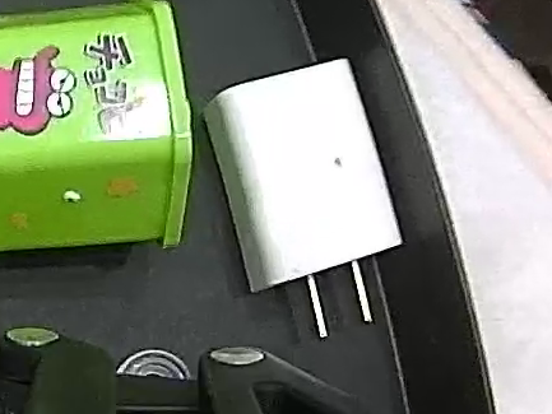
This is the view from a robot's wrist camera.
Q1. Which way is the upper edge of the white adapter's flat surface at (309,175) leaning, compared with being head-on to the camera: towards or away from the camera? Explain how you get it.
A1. Normal (right, down, forward): [0.34, -0.18, -0.92]
Result: Away from the camera.

